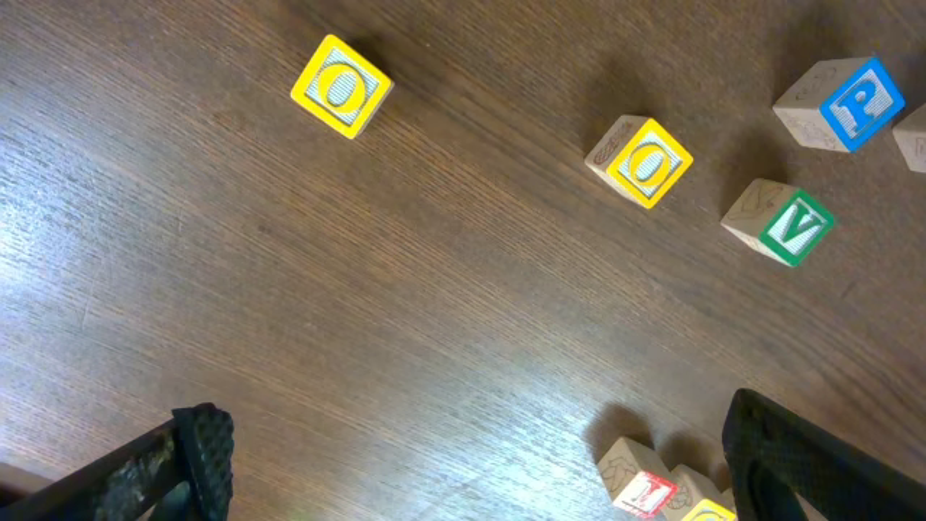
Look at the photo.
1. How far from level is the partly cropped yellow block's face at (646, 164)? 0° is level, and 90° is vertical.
0°
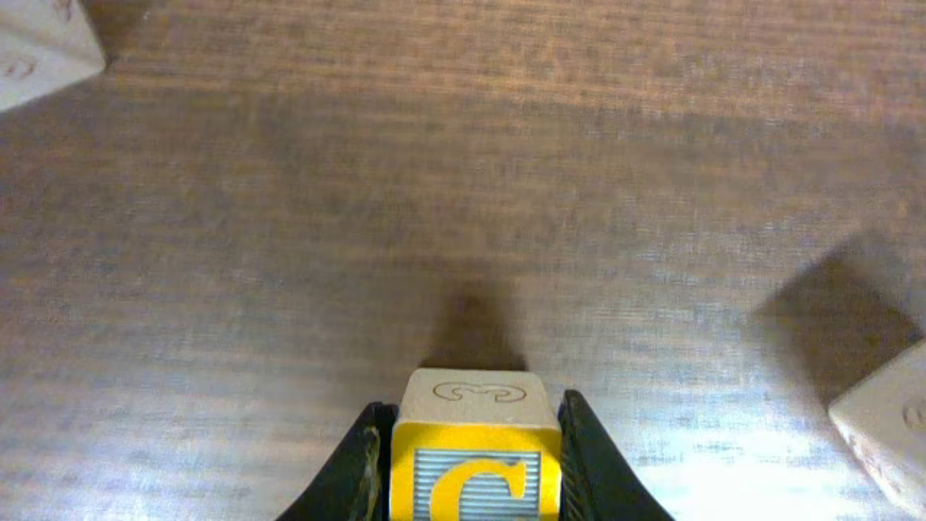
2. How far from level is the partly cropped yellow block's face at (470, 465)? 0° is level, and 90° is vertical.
2°
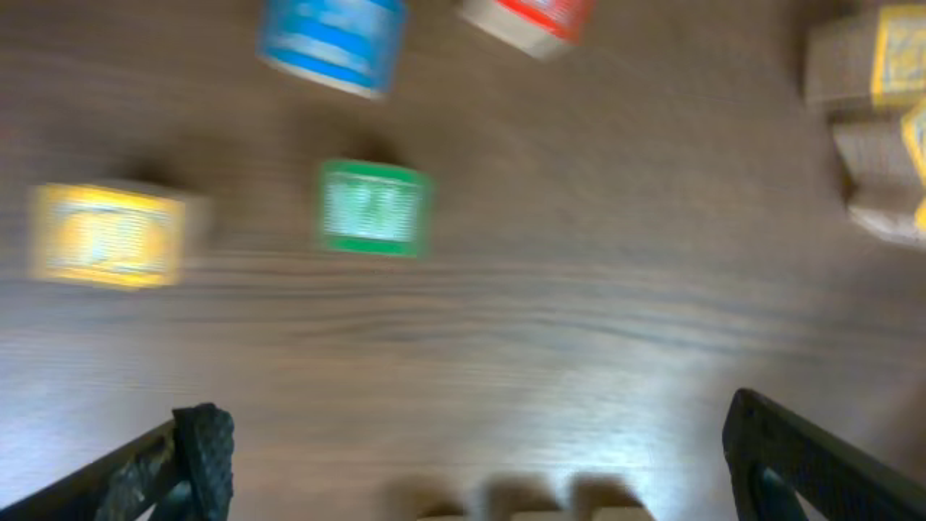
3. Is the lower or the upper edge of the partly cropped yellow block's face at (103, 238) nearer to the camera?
upper
